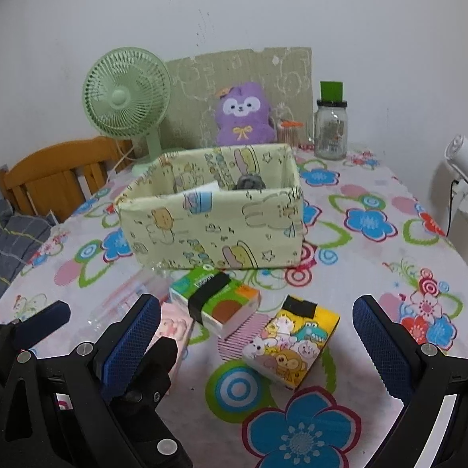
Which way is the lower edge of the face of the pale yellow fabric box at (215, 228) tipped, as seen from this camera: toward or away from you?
away from me
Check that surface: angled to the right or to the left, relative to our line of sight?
to the left
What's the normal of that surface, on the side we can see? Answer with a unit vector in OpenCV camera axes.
(-0.08, 0.60, -0.80)
